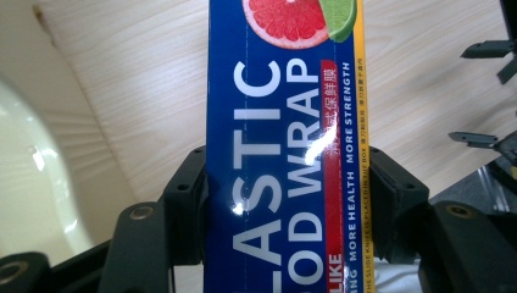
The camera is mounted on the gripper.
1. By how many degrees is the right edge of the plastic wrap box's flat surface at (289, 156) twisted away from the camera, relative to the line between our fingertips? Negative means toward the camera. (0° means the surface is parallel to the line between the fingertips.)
1
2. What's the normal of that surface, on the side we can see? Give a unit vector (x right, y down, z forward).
(0.02, -0.11, -0.99)
